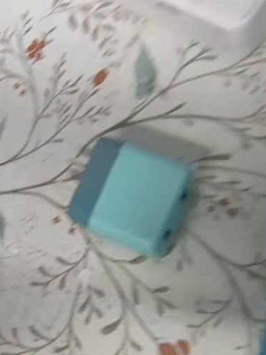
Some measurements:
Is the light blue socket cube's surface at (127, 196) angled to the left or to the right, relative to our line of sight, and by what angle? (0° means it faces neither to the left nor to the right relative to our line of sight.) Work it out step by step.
Normal (right, down, forward): x=-0.22, y=-0.27, z=-0.94
Result: 13 degrees to the left.
